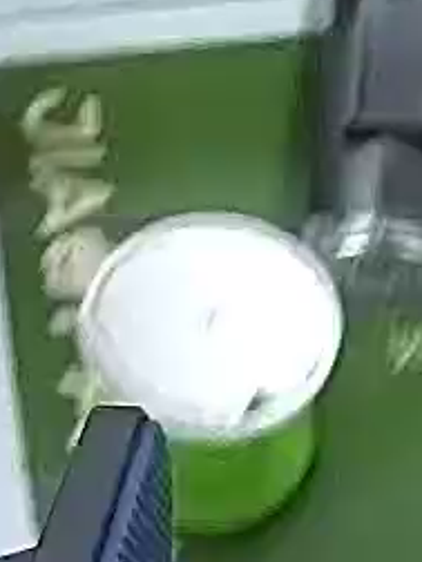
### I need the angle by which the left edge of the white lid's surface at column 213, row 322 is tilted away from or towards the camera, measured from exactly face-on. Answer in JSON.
{"direction": "towards", "degrees": 3}

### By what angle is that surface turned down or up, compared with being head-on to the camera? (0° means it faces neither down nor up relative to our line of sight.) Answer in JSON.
{"direction": "up", "degrees": 33}

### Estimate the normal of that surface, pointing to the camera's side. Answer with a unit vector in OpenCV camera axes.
(0.05, -0.57, -0.82)

